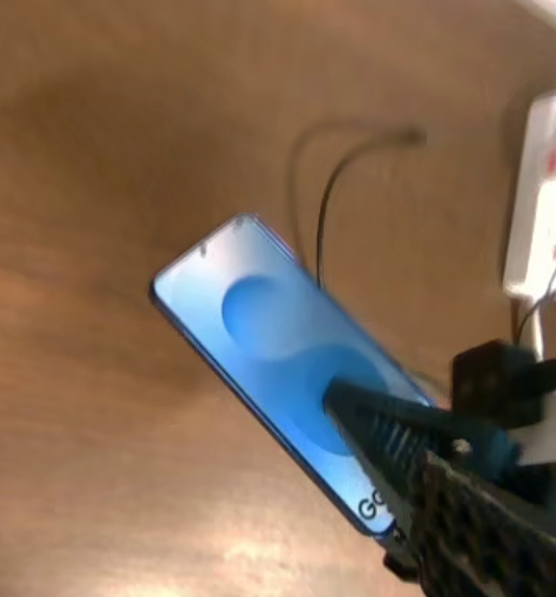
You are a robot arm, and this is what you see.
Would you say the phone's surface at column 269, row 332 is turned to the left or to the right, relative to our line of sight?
Right.

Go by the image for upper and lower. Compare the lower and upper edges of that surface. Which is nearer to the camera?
Lower.

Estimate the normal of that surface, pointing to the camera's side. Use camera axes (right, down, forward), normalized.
(0.39, -0.37, -0.85)

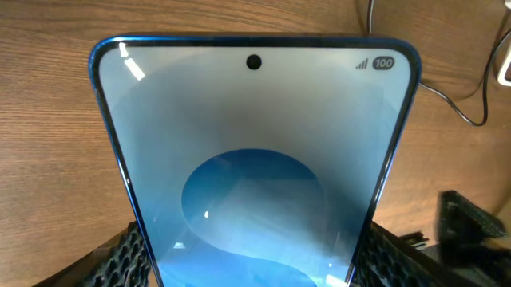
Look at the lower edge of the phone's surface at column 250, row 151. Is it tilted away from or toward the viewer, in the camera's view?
Away.

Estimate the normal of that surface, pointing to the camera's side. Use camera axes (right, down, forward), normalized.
(-0.02, 0.48, -0.88)

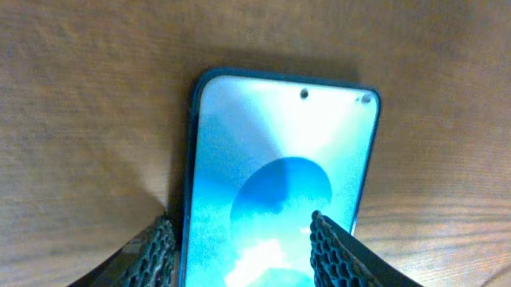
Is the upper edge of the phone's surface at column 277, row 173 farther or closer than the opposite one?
Closer.

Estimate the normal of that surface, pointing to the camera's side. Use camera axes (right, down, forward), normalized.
(0.40, 0.28, -0.87)

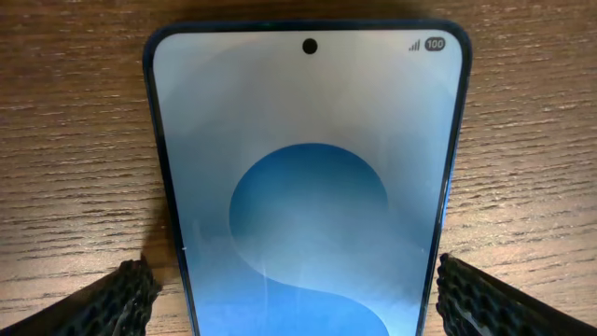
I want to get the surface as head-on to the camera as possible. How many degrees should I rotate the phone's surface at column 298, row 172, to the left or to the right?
Turn it 2° left.

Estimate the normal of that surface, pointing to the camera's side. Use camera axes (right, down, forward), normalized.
(0.04, 0.35, -0.94)

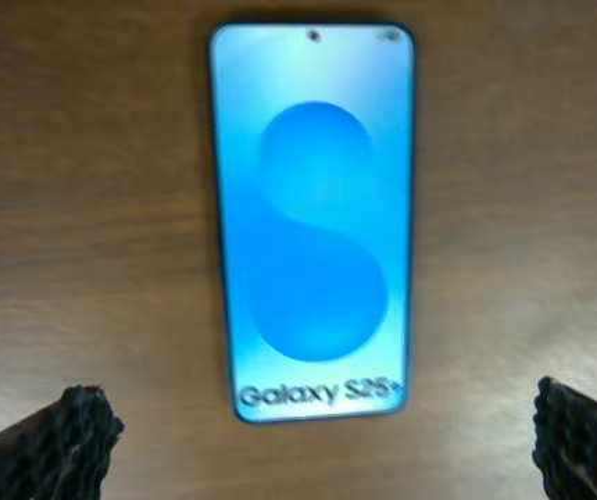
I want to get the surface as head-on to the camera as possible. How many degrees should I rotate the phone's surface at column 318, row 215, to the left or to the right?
Turn it 5° left.

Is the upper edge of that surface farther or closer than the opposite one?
Closer.

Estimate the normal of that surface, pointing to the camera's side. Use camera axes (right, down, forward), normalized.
(0.04, 0.22, -0.98)

